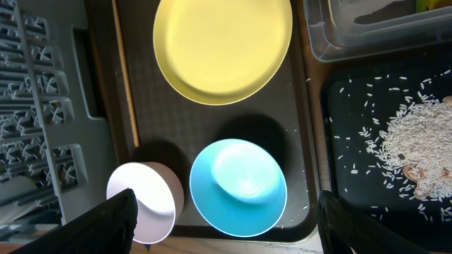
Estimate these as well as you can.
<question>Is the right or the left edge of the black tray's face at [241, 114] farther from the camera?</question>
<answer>Left</answer>
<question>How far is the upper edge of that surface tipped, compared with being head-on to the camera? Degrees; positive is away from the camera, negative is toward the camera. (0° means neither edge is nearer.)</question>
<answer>-3</answer>
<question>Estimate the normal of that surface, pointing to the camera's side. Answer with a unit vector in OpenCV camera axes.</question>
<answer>x=-0.33, y=0.11, z=-0.94</answer>
